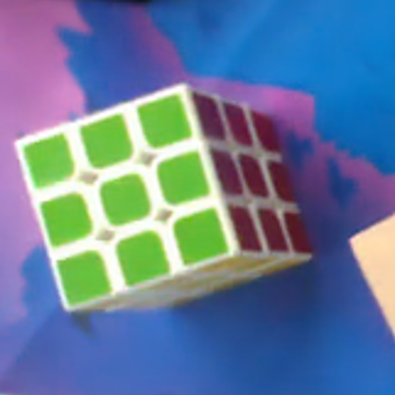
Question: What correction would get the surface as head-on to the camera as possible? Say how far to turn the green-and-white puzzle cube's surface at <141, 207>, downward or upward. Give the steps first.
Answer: Normal (right, down, forward): (-0.44, -0.06, -0.90)
Result: turn it downward by 3 degrees

